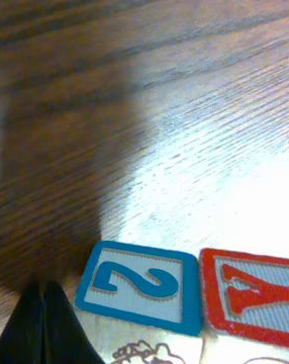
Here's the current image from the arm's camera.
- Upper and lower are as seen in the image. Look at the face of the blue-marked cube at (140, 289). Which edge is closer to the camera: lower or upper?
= lower
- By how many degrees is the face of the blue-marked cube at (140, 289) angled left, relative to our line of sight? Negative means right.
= -5
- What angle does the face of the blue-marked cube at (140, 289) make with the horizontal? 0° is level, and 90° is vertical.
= 88 deg
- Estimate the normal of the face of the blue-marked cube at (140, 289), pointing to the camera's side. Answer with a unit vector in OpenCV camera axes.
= [0.03, -0.87, -0.49]
